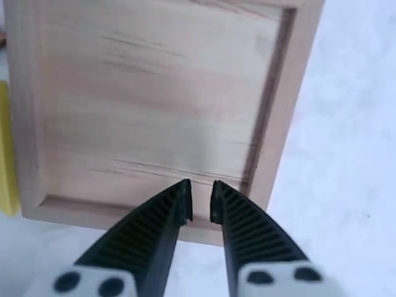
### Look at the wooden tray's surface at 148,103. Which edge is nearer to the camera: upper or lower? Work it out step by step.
Normal (right, down, forward): [-0.04, 0.35, -0.94]
Result: the upper edge

